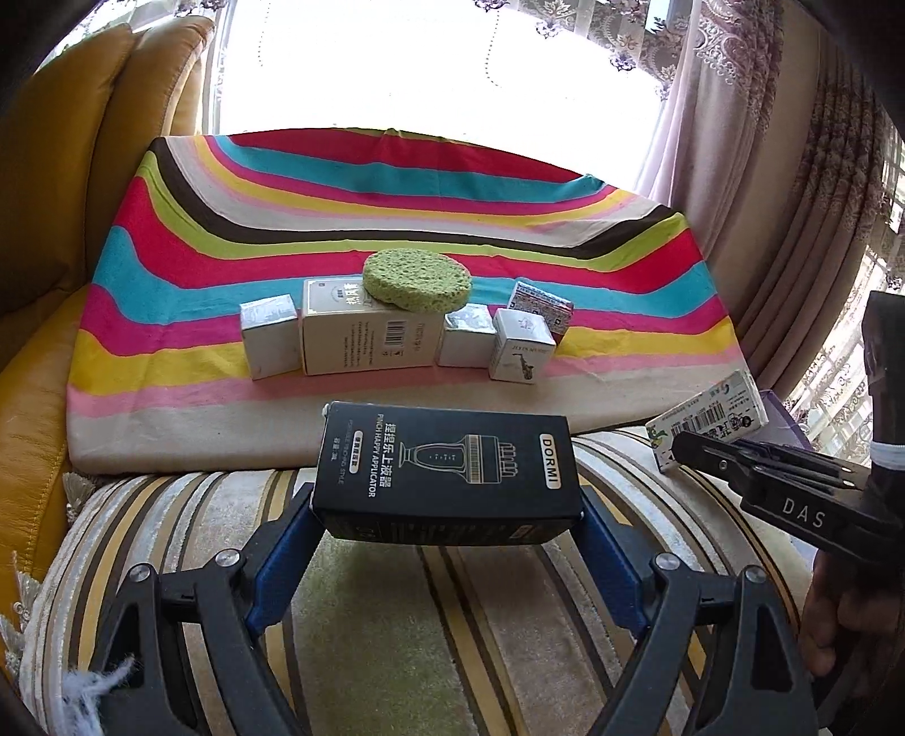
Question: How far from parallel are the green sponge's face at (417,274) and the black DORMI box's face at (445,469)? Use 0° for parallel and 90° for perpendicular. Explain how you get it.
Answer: Normal (right, down, forward): x=0.24, y=-0.75, z=-0.61
Other normal: x=0.10, y=-0.64, z=-0.77
Result: 14 deg

